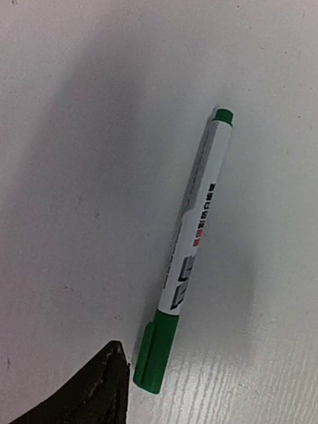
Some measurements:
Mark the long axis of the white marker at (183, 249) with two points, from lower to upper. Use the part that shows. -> (145, 391) and (225, 108)
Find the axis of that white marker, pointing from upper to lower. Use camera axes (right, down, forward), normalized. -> (-0.29, 0.95, -0.11)
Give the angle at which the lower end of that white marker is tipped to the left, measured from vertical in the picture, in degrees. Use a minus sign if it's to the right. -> 16
